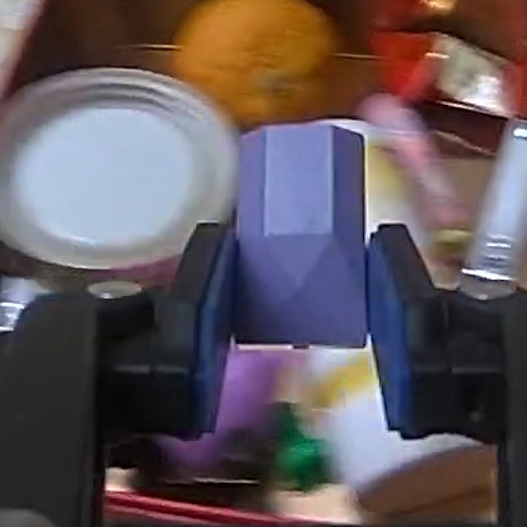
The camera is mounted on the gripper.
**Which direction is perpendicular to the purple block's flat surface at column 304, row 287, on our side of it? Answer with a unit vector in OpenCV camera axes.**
x=-0.12, y=-0.06, z=-0.99

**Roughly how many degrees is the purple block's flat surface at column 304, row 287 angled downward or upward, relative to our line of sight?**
up by 2 deg

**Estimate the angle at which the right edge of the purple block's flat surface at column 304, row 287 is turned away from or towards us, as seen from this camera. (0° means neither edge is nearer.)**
towards by 5 deg

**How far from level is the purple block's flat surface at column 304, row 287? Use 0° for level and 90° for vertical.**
25 deg

